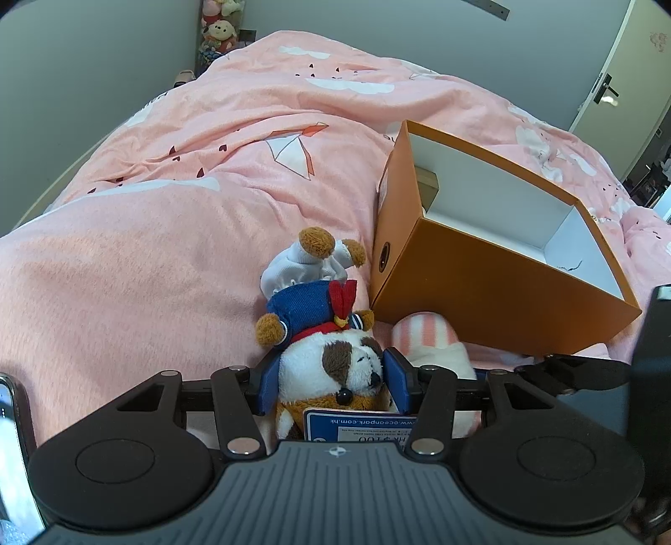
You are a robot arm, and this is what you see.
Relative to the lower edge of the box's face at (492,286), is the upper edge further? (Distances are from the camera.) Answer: no
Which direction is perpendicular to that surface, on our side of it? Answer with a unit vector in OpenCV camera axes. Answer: x=-0.15, y=0.71, z=-0.69
